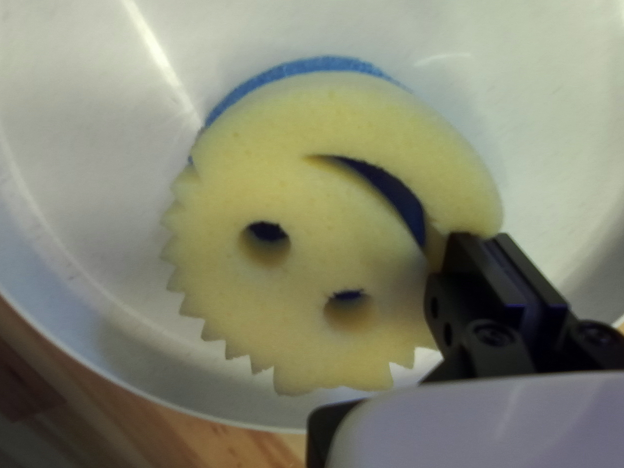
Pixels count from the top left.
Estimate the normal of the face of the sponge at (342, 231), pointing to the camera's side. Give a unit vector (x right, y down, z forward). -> [-0.07, 0.45, -0.89]
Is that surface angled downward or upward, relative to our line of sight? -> downward
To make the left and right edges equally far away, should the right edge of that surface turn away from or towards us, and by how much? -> turn it away from us by 1 deg
